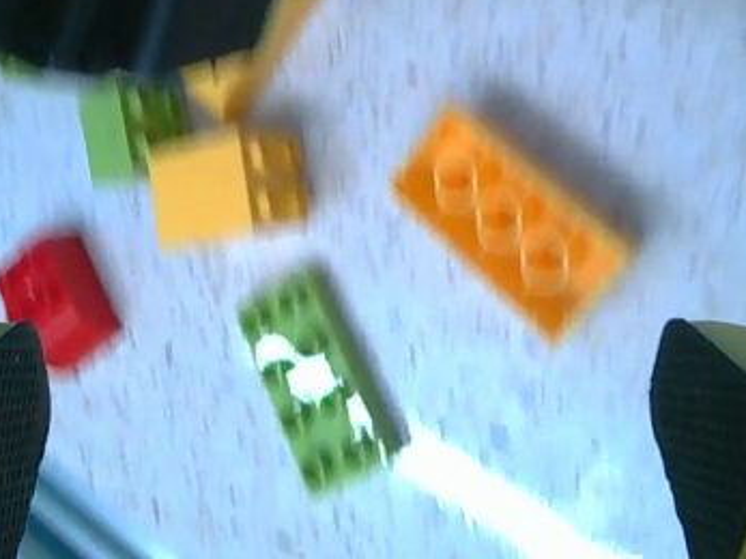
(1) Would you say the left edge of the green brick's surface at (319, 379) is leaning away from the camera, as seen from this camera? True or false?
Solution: True.
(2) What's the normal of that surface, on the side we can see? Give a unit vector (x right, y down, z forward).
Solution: x=-0.43, y=0.08, z=-0.90
